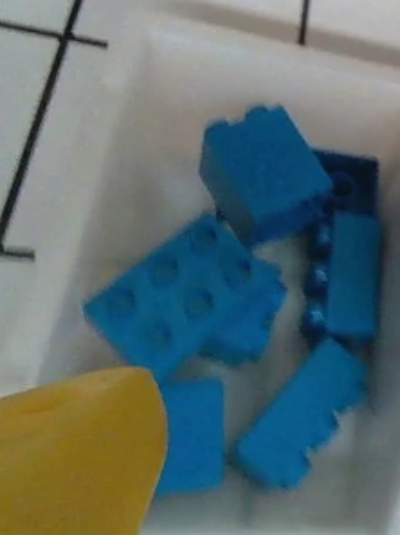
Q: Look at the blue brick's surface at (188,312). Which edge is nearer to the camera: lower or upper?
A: the lower edge
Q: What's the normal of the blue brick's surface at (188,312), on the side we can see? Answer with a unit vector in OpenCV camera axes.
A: x=0.10, y=-0.25, z=-0.96
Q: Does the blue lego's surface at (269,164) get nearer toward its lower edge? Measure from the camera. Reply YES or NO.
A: YES
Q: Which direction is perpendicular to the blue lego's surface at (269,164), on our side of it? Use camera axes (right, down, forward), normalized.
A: x=0.06, y=-0.32, z=-0.95
